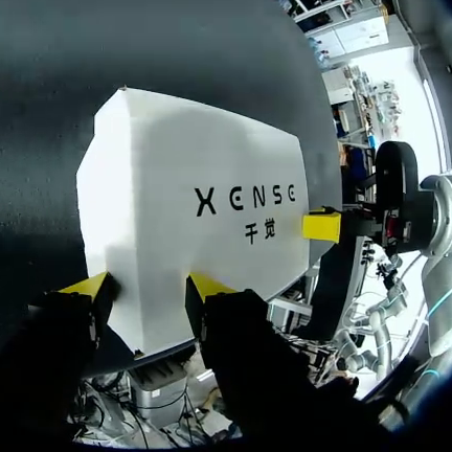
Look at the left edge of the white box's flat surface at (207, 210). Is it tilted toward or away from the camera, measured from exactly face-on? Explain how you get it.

Normal (right, down, forward): (0.73, 0.07, -0.68)
Result: toward

